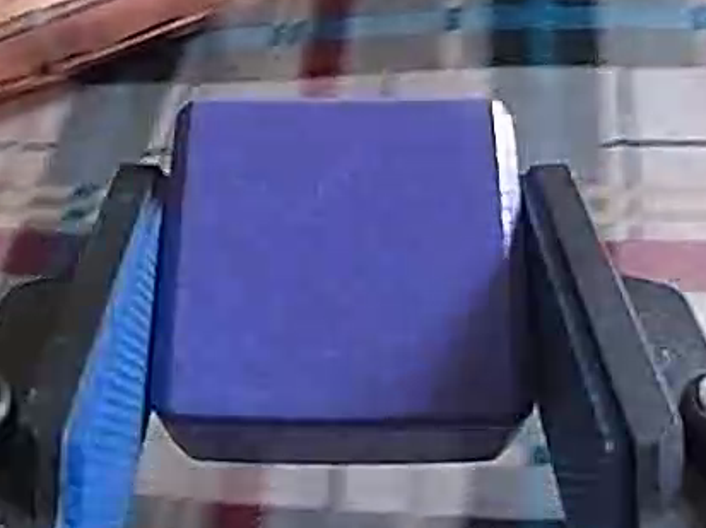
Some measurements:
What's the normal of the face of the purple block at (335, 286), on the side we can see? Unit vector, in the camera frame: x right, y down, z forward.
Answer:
[-0.01, -0.37, -0.93]
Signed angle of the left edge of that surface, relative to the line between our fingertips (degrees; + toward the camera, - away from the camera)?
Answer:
-2
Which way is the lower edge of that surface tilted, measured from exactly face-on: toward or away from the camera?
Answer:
Toward.
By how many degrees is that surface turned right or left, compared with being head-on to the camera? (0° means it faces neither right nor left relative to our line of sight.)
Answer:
1 degree left.
